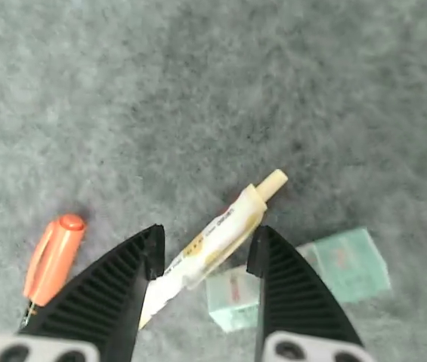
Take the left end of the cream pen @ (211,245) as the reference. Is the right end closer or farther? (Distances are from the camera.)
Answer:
closer
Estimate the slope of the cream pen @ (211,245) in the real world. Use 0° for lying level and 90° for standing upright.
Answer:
1 deg
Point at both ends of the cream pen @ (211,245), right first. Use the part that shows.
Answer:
(284,173) and (134,321)
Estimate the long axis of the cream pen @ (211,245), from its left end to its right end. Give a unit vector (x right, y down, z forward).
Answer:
[0.66, -0.71, -0.24]
